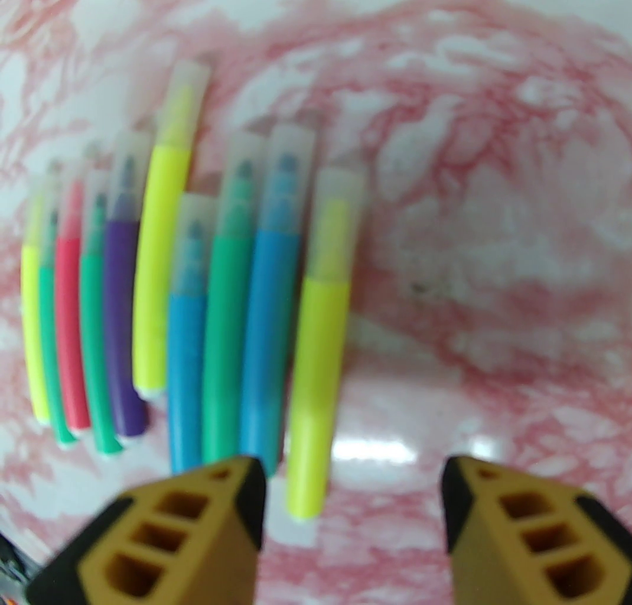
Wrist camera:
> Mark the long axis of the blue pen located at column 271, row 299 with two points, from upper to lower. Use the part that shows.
column 297, row 124 and column 258, row 474
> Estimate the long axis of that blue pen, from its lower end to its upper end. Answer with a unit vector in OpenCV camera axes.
x=0.12, y=-0.98, z=-0.12
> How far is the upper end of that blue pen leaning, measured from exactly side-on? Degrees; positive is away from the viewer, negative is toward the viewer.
-9
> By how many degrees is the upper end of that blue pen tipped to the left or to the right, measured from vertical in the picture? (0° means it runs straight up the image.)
6° right
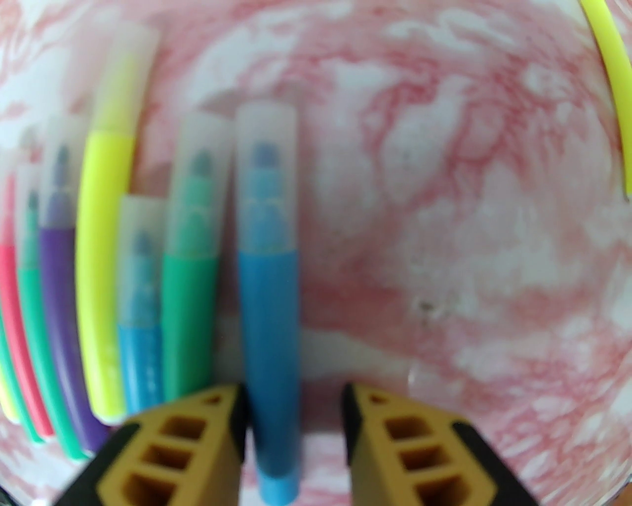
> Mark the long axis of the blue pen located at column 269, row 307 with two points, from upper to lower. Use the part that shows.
column 265, row 100 and column 281, row 505
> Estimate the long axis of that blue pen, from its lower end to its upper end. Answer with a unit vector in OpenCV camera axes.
x=-0.02, y=-1.00, z=-0.08
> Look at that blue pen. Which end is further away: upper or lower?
lower
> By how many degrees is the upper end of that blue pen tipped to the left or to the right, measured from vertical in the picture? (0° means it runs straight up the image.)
2° left
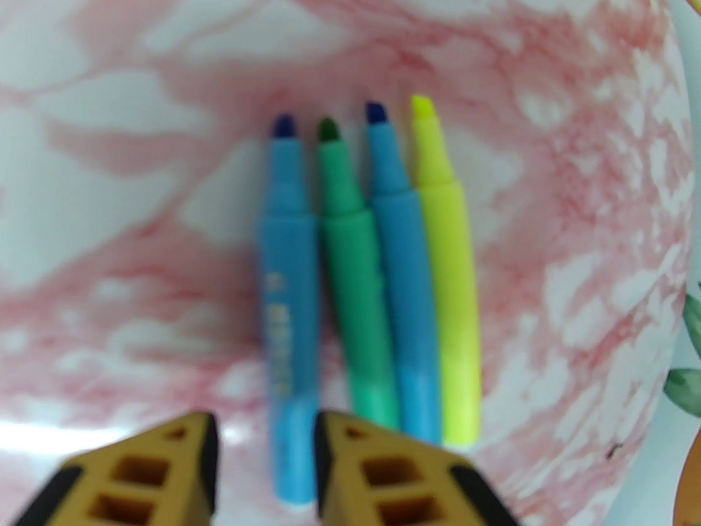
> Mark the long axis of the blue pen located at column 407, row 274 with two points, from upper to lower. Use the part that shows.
column 372, row 102 and column 425, row 445
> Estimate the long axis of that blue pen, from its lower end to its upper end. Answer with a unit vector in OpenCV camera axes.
x=-0.19, y=-0.96, z=-0.19
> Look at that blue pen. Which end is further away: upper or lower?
lower
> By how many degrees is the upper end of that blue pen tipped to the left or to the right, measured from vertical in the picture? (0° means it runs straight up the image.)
9° left
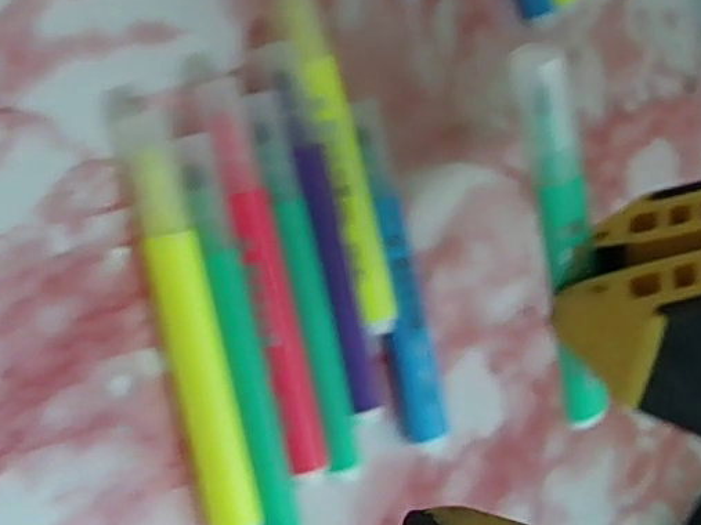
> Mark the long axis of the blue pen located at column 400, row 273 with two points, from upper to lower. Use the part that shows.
column 368, row 102 and column 425, row 443
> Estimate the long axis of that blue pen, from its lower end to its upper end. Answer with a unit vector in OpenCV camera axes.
x=-0.18, y=-0.98, z=-0.10
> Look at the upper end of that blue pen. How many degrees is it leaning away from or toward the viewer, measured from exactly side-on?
7° toward
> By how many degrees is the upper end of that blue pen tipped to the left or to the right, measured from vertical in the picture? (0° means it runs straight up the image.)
10° left
